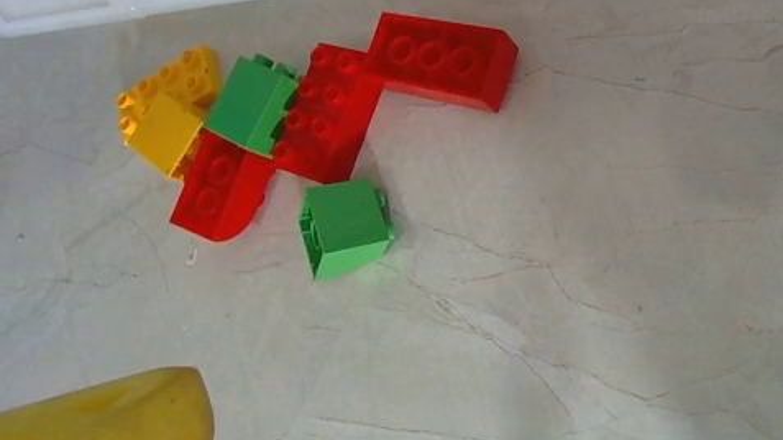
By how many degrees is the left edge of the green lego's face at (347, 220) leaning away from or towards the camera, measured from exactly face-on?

Towards the camera by 9 deg.

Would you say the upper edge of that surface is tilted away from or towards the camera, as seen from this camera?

Away from the camera.

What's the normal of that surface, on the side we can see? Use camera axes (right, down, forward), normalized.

[0.19, -0.44, -0.88]

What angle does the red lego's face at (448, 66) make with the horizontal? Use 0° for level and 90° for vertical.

2 deg.

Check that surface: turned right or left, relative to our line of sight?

Left.

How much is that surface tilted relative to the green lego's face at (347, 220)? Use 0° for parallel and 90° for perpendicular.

47 deg.

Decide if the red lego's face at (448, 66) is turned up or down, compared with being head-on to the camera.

Up.

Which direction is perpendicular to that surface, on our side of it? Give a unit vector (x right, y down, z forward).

[-0.55, -0.14, -0.83]

